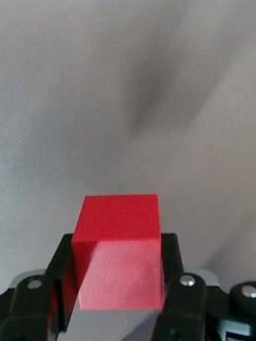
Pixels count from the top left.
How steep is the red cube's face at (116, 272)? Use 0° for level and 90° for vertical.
14 deg
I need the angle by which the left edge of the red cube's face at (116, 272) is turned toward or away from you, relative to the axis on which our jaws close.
1 deg away
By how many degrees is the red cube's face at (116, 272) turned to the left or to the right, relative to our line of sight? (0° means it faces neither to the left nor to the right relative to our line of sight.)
5 deg left
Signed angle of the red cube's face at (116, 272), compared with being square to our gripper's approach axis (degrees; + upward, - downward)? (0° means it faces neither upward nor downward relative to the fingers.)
-5
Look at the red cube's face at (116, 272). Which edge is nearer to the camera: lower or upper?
upper
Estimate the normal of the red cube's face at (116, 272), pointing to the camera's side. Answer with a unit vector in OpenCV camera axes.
(-0.04, 0.34, -0.94)
